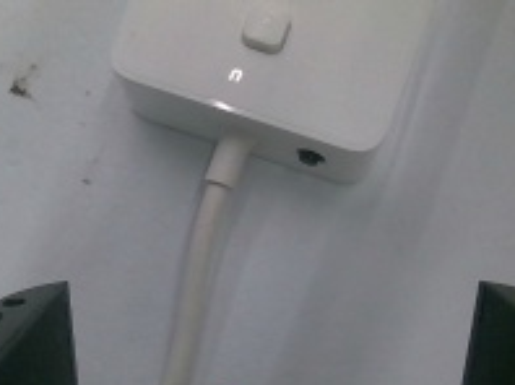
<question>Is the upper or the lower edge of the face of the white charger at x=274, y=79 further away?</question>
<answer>upper</answer>
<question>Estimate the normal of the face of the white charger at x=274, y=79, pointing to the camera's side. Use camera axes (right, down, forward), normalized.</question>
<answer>x=-0.02, y=-0.29, z=-0.96</answer>
